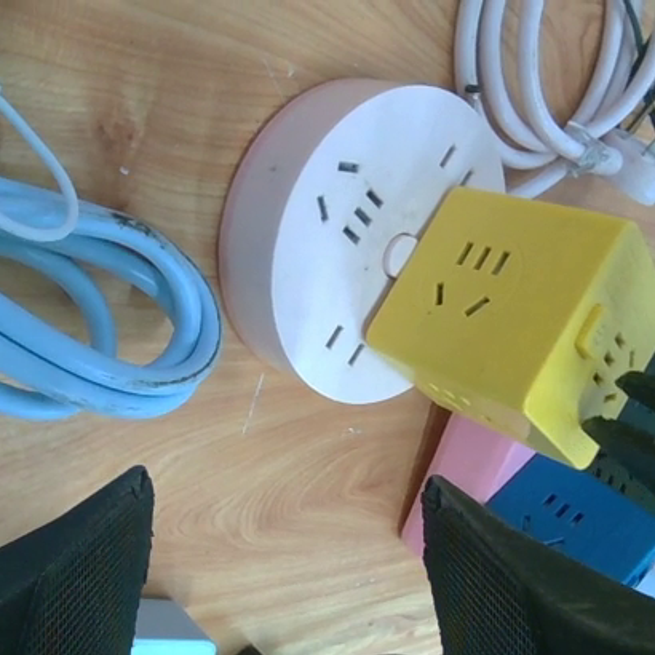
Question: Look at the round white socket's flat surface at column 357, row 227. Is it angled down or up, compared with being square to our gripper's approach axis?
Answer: up

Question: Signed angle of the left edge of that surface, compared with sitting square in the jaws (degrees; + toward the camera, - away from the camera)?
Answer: 37

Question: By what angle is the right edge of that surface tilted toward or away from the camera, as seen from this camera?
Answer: 43 degrees away from the camera

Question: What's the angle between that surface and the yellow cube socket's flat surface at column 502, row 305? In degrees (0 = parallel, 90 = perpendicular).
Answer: 88 degrees

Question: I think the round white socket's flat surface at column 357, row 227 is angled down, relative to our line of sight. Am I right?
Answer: yes

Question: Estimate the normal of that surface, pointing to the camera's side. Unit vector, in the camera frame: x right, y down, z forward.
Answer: [0.63, 0.31, -0.71]

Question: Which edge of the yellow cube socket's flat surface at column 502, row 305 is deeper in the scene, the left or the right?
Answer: the left edge

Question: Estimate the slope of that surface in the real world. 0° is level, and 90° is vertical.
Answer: 88 degrees

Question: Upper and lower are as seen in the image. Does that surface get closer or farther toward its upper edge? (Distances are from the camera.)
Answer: farther

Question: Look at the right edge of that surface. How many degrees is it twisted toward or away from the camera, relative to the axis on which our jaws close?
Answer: 37 degrees toward the camera

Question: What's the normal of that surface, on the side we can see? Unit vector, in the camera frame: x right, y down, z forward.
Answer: [-0.56, -0.41, -0.72]

